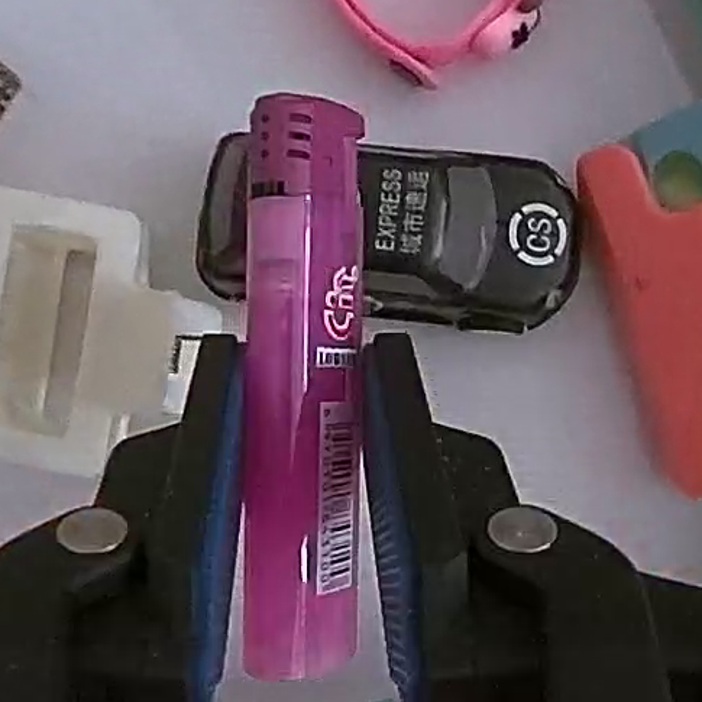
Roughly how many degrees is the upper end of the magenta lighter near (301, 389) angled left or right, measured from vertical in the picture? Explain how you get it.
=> Ends: upper (302, 94); lower (299, 680)
Result: 0°
